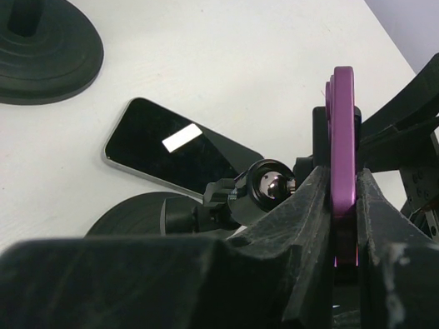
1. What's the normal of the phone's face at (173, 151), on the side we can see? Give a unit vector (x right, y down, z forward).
[0.43, -0.35, -0.83]
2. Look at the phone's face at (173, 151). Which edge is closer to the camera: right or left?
The left edge
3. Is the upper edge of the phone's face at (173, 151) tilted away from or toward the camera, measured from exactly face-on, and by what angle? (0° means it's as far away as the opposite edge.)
24 degrees away from the camera
